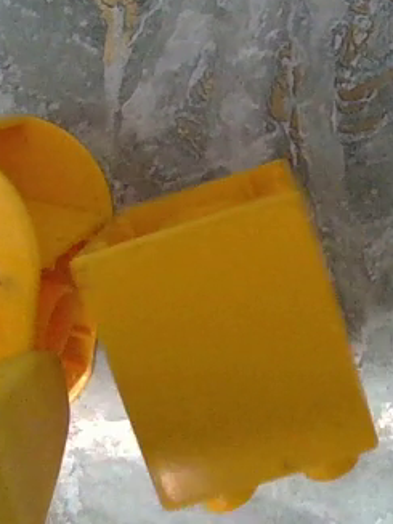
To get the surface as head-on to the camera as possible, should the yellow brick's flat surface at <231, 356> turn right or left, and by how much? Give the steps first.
Normal (right, down, forward): x=-0.12, y=0.31, z=-0.95
Result: Turn it right by 4°
